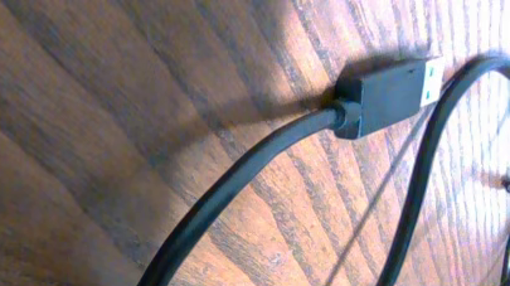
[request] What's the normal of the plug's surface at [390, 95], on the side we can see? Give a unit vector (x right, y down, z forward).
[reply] (0.76, 0.22, -0.61)
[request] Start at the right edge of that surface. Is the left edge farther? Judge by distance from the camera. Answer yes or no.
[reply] no
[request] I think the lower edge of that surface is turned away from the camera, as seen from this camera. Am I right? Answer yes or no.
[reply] yes
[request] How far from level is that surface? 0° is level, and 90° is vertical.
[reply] 5 deg
